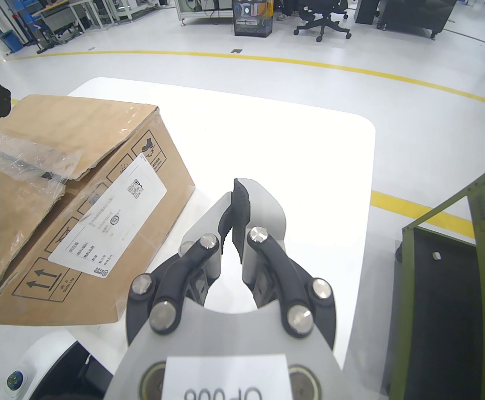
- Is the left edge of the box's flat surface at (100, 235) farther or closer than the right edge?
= closer
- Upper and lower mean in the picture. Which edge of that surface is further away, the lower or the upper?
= the lower edge
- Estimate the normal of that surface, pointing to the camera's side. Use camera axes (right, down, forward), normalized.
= x=0.94, y=0.25, z=-0.25
